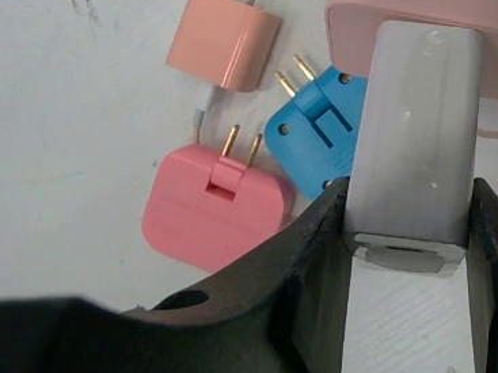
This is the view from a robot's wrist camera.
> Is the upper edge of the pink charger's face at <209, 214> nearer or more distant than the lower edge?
nearer
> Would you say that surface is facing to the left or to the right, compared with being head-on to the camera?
to the left
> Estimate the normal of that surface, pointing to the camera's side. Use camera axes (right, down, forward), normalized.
x=-0.38, y=0.21, z=-0.90
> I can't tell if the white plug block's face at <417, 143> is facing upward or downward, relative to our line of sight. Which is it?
upward
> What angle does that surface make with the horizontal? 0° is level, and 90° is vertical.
26 deg
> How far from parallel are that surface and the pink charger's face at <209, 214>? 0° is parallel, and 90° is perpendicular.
29 deg
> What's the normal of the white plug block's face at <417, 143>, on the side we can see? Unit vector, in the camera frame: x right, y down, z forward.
x=-0.27, y=-0.29, z=-0.92
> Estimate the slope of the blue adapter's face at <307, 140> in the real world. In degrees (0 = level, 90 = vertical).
2 deg
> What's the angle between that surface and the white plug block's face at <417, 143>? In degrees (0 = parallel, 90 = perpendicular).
24 deg
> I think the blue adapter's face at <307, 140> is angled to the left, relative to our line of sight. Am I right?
yes
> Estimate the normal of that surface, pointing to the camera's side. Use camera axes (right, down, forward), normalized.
x=-0.41, y=0.10, z=-0.90
